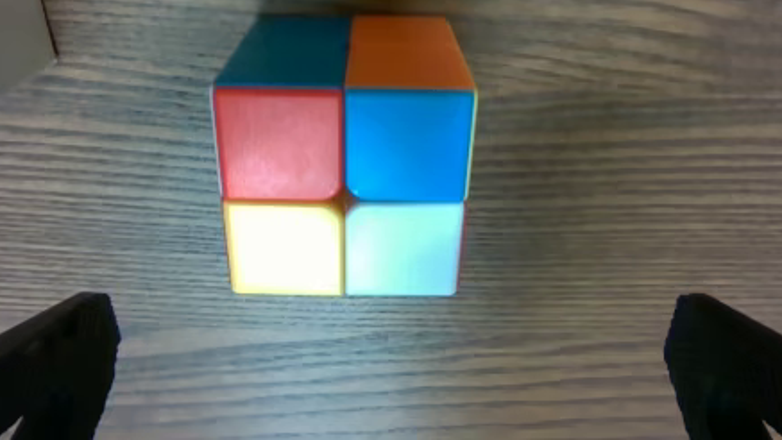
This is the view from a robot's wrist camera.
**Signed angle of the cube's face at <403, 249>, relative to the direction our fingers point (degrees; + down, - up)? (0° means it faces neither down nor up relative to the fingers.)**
0

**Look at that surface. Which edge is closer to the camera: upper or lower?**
Upper

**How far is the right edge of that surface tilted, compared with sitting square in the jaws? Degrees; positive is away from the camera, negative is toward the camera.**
2

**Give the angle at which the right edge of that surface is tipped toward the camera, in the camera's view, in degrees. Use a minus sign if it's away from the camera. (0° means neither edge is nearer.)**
-4

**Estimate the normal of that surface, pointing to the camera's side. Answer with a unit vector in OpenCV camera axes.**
(0.03, 0.57, -0.82)

